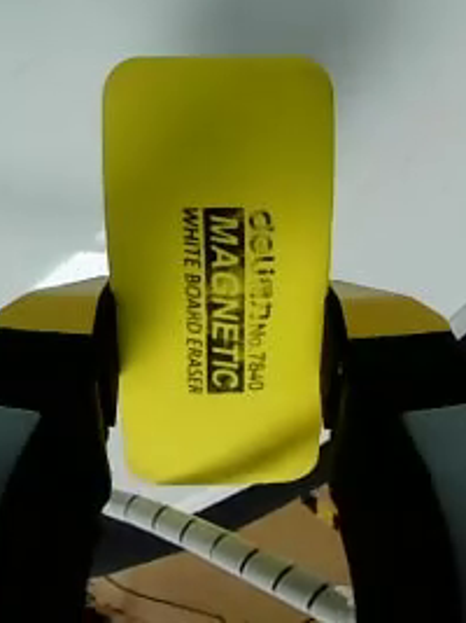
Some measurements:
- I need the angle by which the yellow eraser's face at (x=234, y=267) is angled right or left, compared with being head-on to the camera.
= 2 degrees right.
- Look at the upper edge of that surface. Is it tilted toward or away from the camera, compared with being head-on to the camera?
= Toward.
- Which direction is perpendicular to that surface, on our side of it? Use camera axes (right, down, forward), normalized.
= x=0.04, y=0.38, z=-0.93
